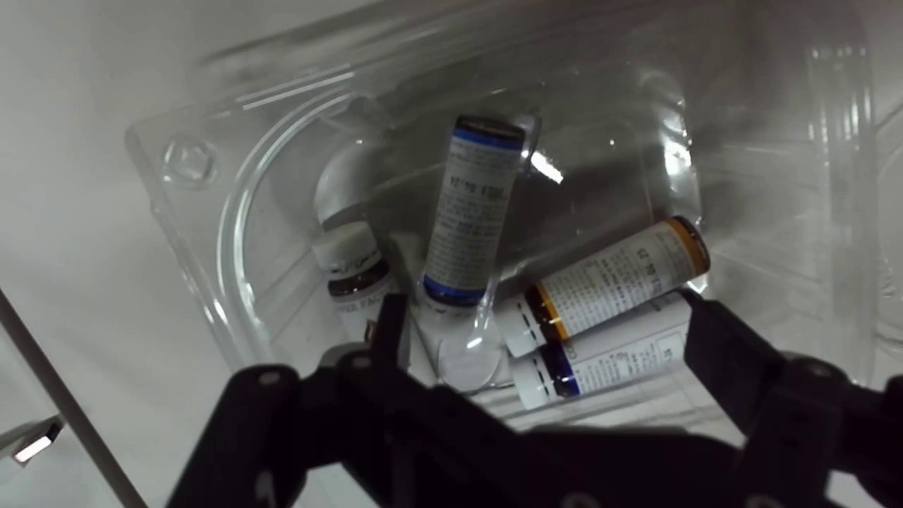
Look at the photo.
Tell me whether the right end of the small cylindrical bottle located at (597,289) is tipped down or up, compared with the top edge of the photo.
up

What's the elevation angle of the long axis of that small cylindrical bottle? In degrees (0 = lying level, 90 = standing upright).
3°

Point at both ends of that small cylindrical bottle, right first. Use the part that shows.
(701,237) and (502,336)

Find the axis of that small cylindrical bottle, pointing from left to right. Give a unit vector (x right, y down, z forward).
x=0.87, y=-0.47, z=-0.14

